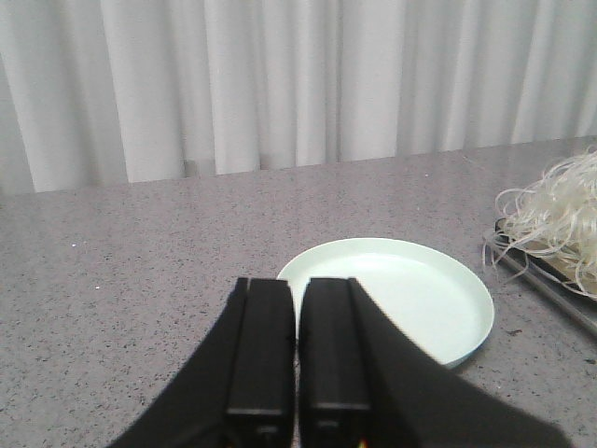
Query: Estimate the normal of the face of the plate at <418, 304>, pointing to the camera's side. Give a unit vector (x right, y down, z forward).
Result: (-0.06, -0.88, -0.48)
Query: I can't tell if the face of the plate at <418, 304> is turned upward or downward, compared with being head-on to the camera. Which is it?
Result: up
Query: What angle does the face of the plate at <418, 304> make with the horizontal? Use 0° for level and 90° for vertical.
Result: 2°
